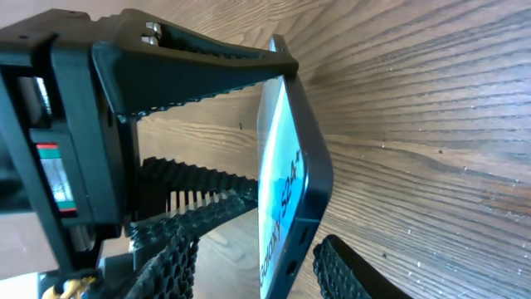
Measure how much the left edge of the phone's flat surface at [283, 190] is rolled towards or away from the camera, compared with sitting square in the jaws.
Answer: away from the camera by 80°
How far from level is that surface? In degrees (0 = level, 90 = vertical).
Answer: 34°
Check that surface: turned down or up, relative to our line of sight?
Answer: up
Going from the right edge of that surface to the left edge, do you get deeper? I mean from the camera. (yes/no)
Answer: yes
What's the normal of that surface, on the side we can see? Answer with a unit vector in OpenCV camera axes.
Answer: x=-0.98, y=-0.12, z=-0.13
